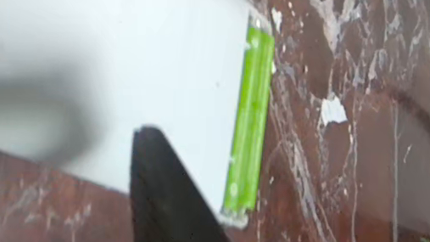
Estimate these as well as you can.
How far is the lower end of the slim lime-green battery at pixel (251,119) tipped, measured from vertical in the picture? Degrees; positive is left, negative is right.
7
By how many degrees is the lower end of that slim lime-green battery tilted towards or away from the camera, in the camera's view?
towards by 7 degrees
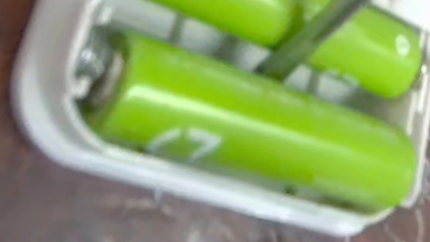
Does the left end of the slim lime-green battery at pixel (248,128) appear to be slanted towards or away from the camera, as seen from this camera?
towards
